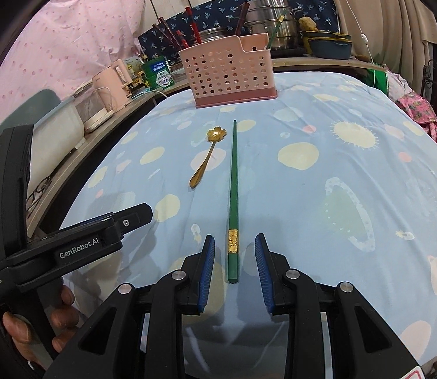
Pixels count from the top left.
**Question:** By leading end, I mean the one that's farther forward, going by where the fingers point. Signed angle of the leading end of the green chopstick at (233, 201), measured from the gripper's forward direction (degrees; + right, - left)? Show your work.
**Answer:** Ends: upper (235, 119); lower (232, 283)
Axis, lower to upper (right, down, forward): (0.07, -0.70, 0.71)
Fingers: (0.08, -0.22, 0.97)
Result: 1

